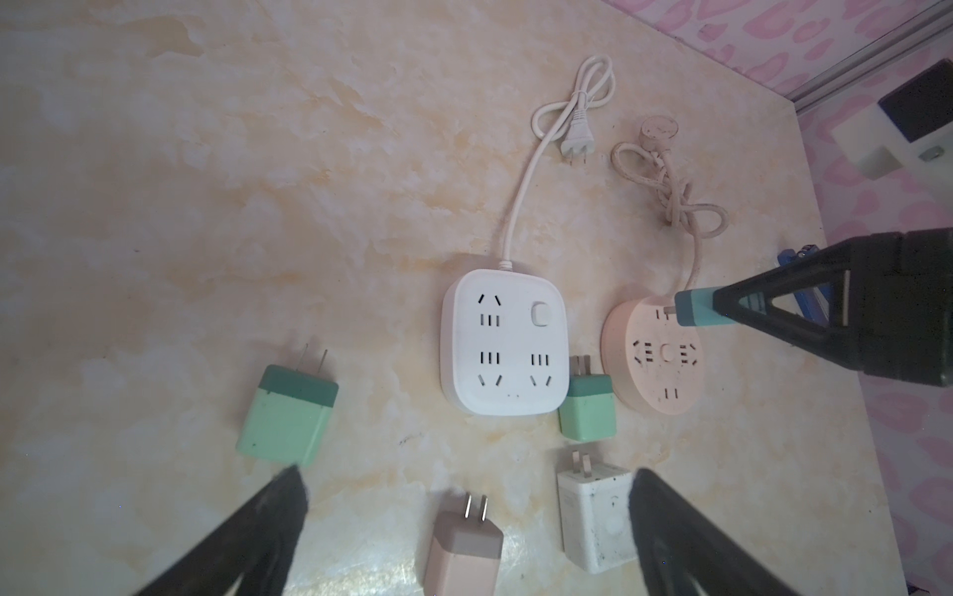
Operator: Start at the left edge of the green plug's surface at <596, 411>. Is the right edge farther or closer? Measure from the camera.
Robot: farther
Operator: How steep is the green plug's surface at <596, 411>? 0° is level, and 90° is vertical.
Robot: 4 degrees
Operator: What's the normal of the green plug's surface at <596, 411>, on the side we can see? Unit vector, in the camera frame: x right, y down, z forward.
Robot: [0.41, -0.14, -0.90]
